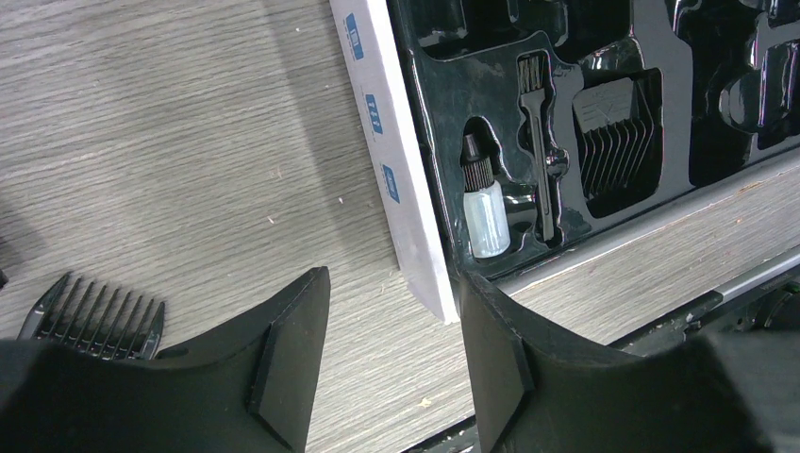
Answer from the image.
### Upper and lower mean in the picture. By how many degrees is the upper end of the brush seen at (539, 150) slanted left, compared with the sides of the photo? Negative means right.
6

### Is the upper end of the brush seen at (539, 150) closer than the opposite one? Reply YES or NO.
YES

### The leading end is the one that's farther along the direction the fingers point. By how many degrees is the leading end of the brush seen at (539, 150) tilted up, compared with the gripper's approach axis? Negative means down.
60

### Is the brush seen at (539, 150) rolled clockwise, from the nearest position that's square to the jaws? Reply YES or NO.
NO

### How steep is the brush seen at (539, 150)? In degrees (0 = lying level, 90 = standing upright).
1°

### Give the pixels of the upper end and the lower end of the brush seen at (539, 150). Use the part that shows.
(528, 55) and (548, 241)

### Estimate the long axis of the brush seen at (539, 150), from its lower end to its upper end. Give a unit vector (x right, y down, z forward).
x=-0.22, y=-0.91, z=-0.34

